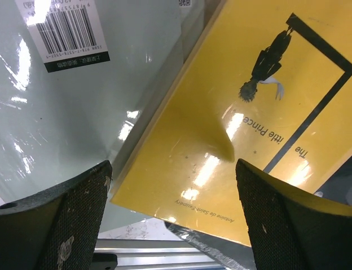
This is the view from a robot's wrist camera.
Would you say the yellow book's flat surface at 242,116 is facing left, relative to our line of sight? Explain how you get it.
Normal (right, down, forward): (0.13, 0.44, -0.89)
Result: No
